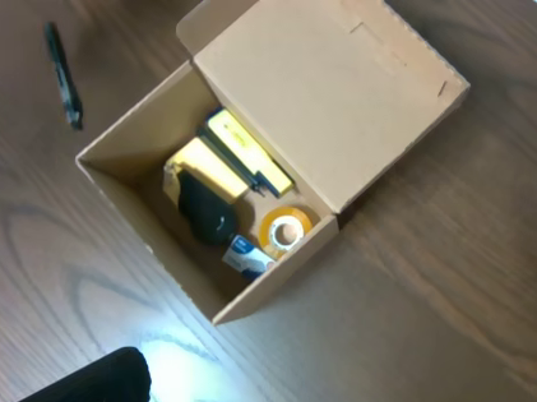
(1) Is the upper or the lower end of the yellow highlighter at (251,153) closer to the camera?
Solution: Lower.
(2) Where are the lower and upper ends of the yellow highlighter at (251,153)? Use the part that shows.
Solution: (288,190) and (213,114)
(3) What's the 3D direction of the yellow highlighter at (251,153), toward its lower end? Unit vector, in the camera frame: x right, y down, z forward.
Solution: x=0.67, y=0.69, z=-0.27
